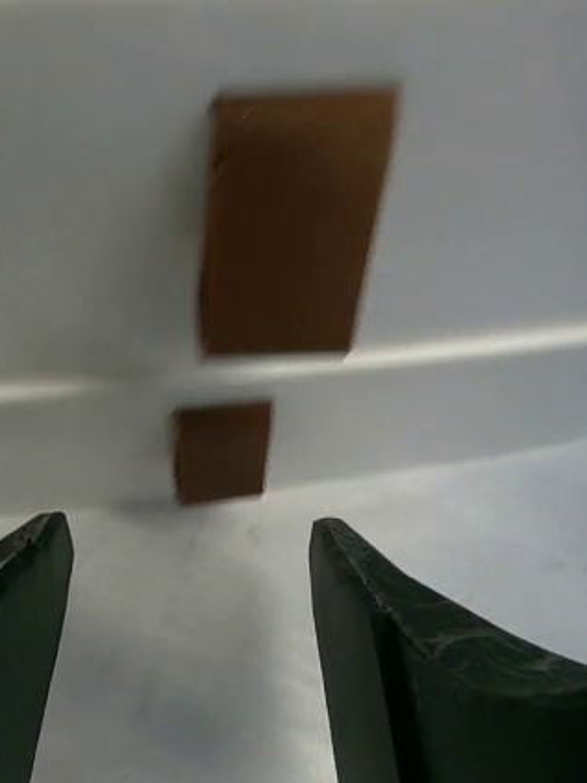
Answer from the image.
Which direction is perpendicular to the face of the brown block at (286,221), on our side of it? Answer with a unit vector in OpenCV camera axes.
x=0.13, y=0.80, z=-0.59

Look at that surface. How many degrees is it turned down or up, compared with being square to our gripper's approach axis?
down by 7°

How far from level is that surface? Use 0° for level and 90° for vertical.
79°

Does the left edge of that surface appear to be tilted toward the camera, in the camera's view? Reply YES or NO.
YES

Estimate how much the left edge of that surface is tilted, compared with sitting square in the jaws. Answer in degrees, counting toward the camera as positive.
4

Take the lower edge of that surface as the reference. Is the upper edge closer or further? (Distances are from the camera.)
closer

